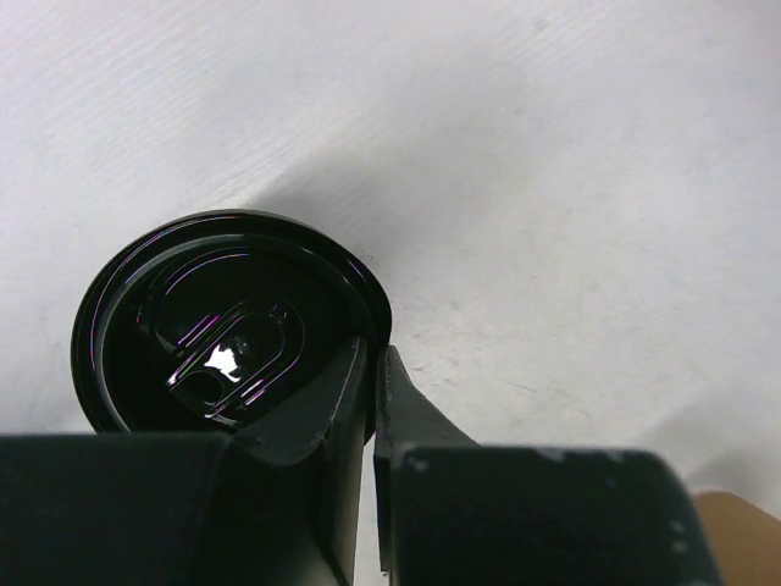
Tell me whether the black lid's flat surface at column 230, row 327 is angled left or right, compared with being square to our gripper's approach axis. Right.
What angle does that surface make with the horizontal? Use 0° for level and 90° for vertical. 11 deg.
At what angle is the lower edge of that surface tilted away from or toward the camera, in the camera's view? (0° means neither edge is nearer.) 21 deg away.
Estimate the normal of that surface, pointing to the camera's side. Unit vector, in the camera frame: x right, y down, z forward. (0.25, 0.29, -0.92)
